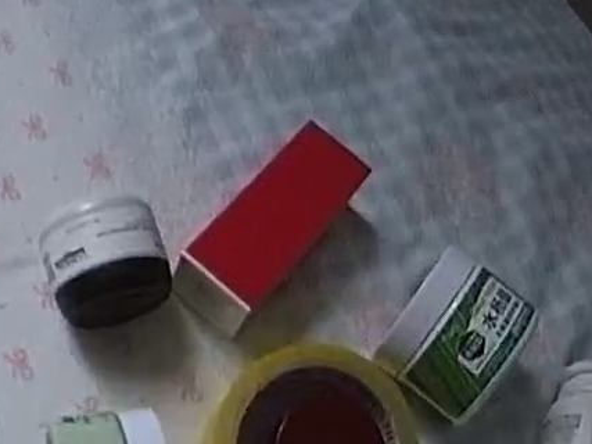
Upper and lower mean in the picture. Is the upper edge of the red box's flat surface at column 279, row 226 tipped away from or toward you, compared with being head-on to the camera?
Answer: away
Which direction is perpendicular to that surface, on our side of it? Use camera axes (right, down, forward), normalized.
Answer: x=0.29, y=-0.43, z=-0.86
